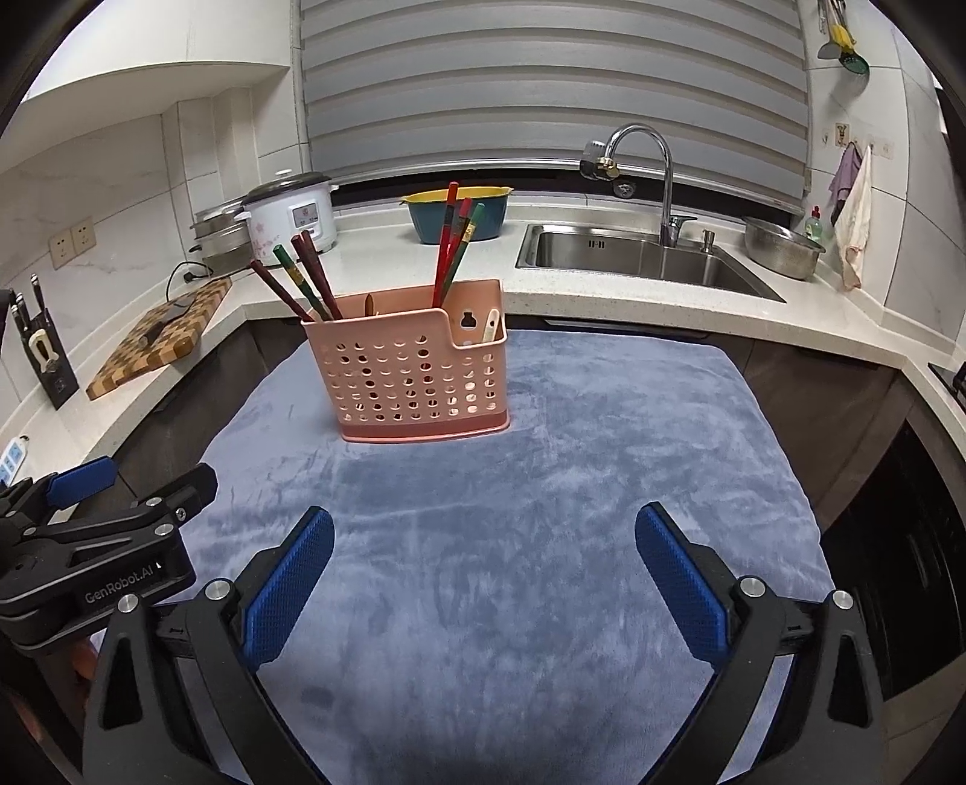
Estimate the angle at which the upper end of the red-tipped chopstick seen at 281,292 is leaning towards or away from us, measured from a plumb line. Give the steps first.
Ends: upper 251,260; lower 311,323
Axis, lower to upper (right, down, forward): [-0.38, -0.54, -0.75]
Up: [-0.07, -0.80, -0.60]
Result: Towards us by 4 degrees
